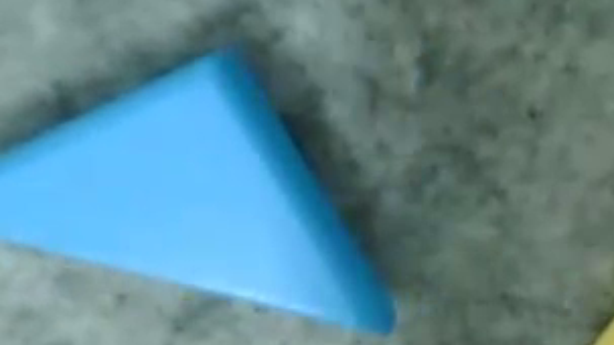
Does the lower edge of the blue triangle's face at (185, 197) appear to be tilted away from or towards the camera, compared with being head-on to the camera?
away from the camera
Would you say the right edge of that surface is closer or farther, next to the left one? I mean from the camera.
closer
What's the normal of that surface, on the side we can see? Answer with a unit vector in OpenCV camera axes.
[-0.27, 0.34, -0.90]
